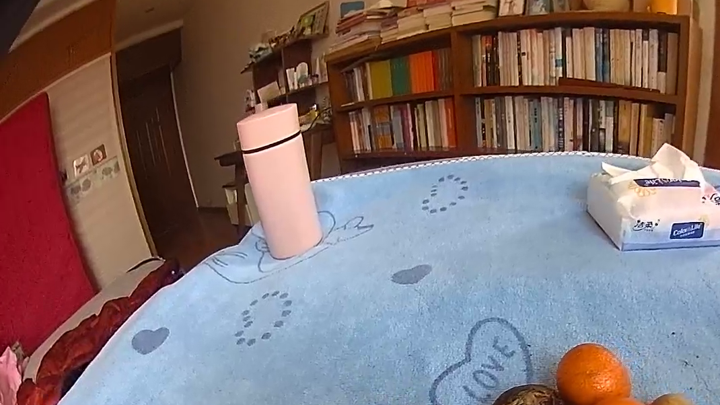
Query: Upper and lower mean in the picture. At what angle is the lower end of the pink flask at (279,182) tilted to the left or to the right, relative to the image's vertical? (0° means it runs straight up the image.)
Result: 13° to the right
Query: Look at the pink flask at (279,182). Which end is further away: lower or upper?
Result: the lower end
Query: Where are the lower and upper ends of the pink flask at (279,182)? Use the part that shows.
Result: (298,255) and (265,109)
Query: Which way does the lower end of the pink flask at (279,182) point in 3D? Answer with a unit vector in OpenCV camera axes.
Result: x=0.18, y=0.90, z=0.39
